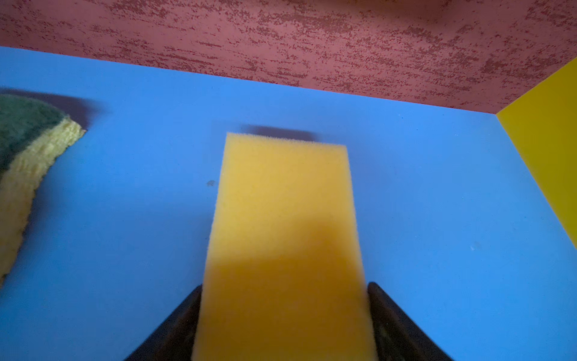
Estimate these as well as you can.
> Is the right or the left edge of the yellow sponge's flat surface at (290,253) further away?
The right edge.
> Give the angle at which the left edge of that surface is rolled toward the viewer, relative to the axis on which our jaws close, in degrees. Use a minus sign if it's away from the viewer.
9
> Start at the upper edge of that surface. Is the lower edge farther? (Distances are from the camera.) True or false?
False.
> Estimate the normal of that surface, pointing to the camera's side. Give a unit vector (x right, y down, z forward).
x=0.17, y=-0.47, z=-0.87
